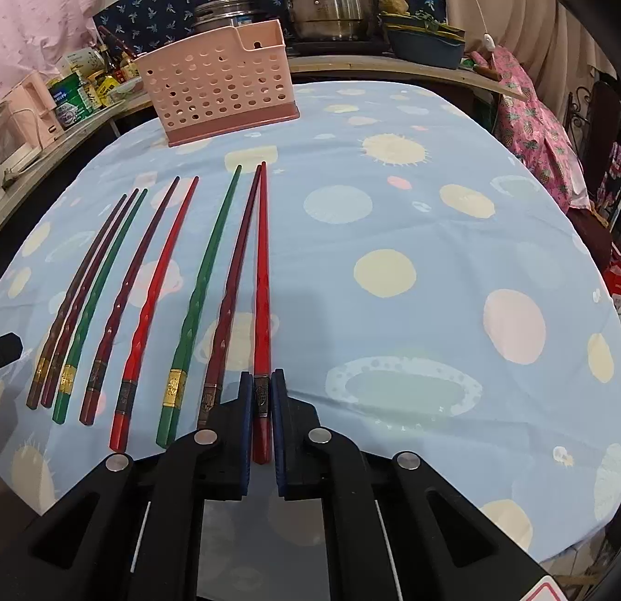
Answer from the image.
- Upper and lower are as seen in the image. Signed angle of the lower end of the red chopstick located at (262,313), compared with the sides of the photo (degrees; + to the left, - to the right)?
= 0
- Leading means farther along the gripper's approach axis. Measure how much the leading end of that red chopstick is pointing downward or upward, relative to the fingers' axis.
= 40° upward
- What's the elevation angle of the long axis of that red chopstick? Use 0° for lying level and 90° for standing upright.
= 1°
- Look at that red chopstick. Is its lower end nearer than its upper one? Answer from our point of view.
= Yep
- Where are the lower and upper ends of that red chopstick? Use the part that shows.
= (261,463) and (264,162)
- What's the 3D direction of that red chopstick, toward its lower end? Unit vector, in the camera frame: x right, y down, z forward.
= (0.09, 0.80, -0.59)
